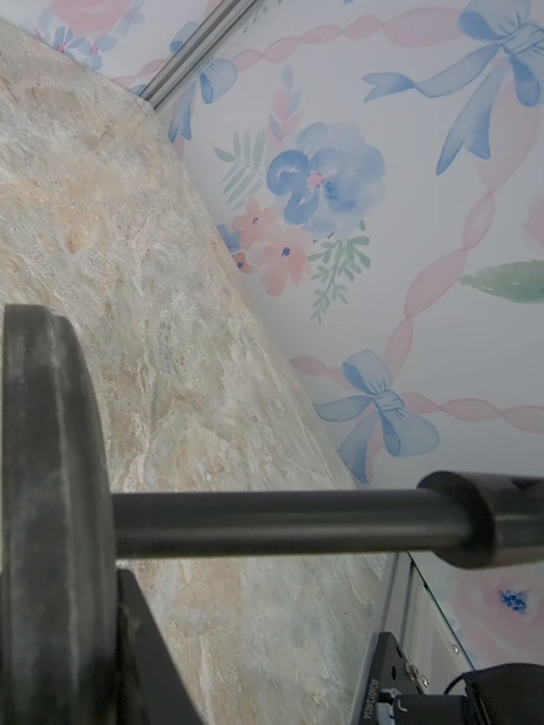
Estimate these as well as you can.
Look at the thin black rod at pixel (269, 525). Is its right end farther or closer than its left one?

farther

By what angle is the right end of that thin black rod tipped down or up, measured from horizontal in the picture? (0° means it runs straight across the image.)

up by 2 degrees

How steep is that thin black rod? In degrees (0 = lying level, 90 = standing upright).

35 degrees

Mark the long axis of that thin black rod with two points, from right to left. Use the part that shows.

(469, 519) and (114, 530)

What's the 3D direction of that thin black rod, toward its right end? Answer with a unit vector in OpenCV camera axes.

x=0.87, y=-0.01, z=0.50

